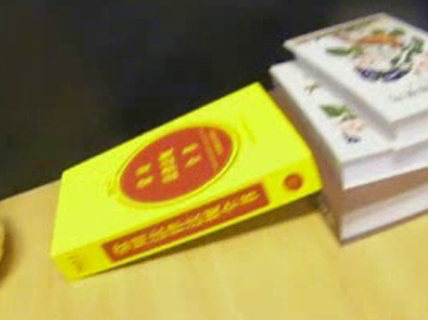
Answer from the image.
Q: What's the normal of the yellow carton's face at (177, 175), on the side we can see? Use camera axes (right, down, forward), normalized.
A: x=-0.37, y=-0.75, z=-0.54
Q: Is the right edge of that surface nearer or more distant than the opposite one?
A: nearer
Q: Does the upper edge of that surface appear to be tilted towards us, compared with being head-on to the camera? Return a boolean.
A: false
